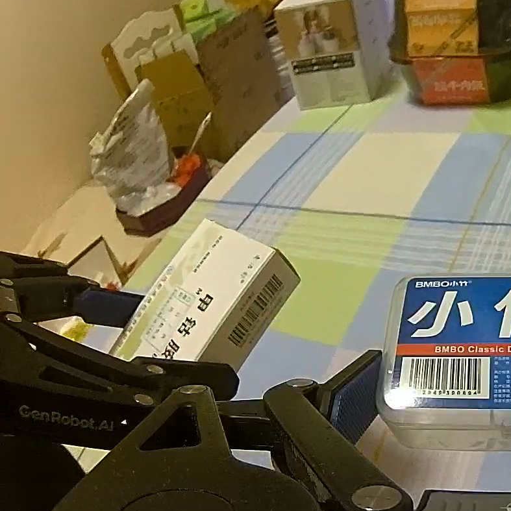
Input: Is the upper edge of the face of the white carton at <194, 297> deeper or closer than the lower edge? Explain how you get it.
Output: Normal (right, down, forward): (-0.55, -0.59, -0.59)
Result: Deeper.
